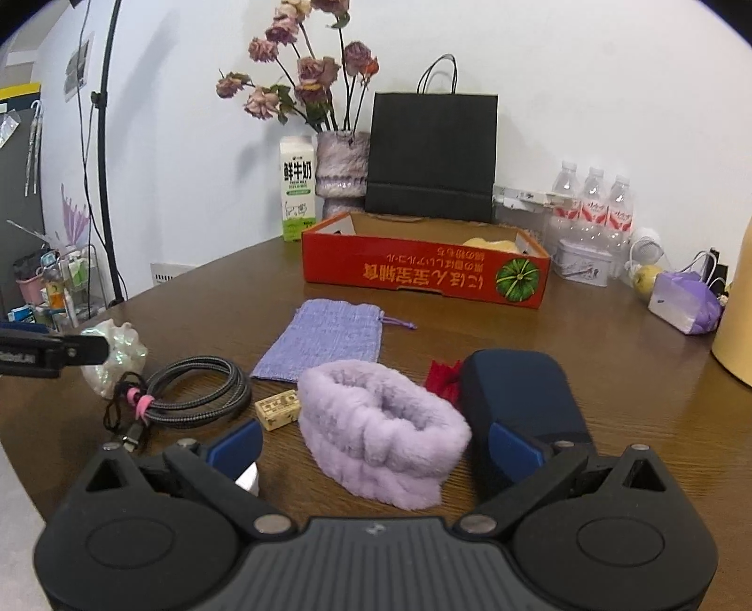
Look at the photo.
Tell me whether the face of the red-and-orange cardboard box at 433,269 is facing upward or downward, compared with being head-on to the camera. downward
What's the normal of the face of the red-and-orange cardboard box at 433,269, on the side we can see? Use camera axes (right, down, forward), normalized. x=-0.21, y=0.41, z=-0.89
